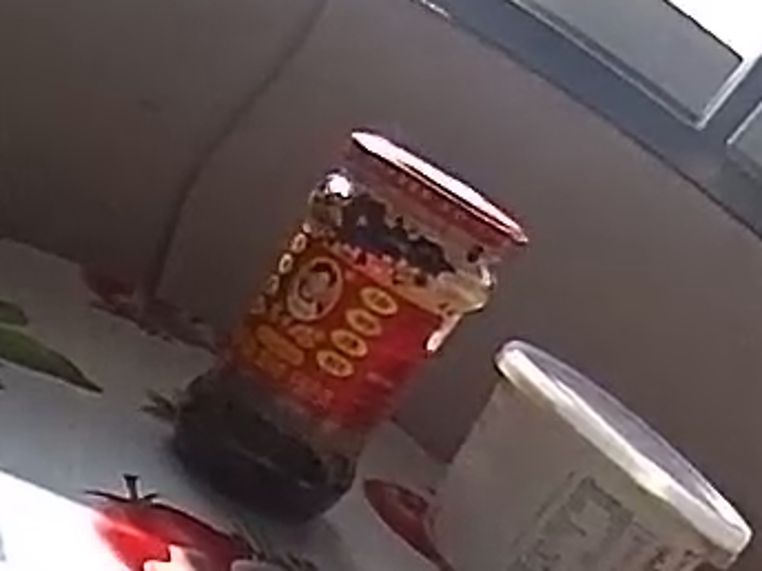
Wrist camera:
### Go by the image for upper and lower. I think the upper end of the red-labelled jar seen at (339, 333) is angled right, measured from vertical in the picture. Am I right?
yes

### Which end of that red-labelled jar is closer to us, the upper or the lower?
upper

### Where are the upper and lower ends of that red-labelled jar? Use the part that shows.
(444, 171) and (235, 499)

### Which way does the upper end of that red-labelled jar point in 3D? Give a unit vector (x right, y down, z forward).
[0.52, -0.84, -0.15]

